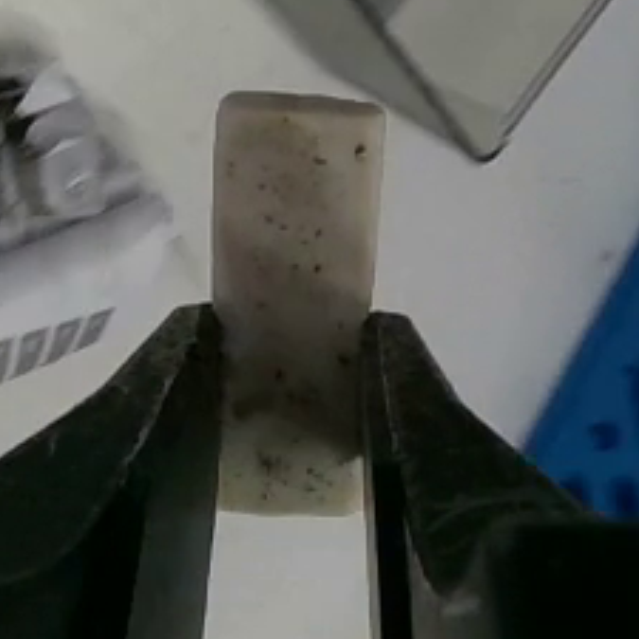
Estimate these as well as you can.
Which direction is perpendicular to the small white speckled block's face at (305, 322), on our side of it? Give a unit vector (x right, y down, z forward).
x=0.03, y=0.37, z=-0.93
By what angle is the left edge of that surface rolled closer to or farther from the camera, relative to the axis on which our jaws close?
3 degrees closer
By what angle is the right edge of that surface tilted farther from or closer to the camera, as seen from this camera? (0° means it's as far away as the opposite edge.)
1 degree farther
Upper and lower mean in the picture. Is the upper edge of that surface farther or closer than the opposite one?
Closer
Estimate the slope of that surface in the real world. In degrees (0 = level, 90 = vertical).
41 degrees
